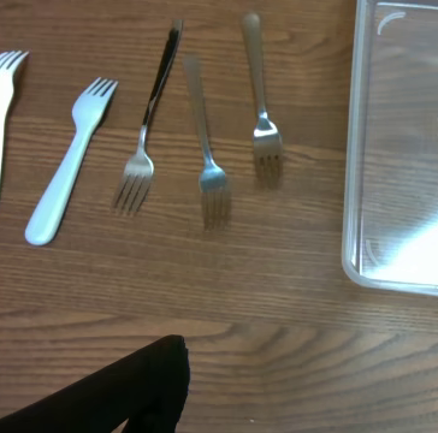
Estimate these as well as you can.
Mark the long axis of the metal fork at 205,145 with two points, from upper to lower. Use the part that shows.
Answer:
189,55 and 221,226
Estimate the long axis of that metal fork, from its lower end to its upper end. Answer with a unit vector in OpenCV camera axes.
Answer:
[-0.17, -0.93, 0.33]
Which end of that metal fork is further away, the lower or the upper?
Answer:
the upper end
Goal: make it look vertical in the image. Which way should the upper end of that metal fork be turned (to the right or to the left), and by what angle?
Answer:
turn it to the right by 11 degrees
